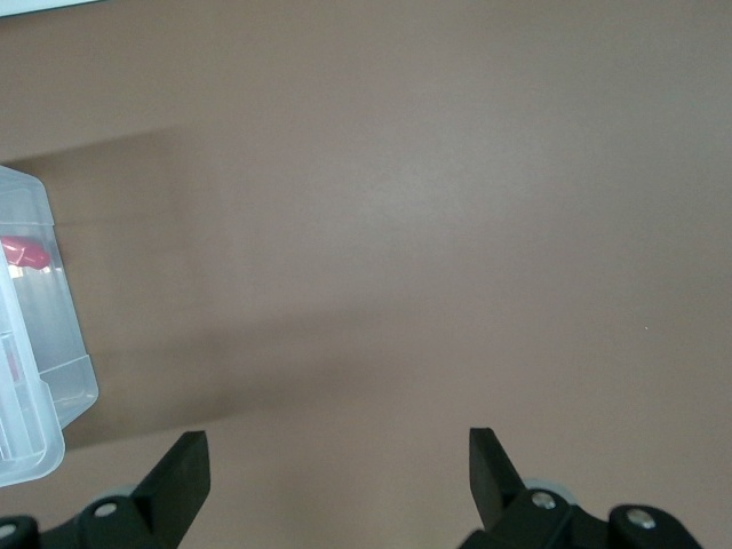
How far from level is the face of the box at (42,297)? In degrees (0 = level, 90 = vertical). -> 73°
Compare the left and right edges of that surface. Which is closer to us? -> Left
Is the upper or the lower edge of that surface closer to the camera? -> Lower
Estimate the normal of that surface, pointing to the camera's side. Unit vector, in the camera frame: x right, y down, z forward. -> [0.94, -0.15, -0.31]
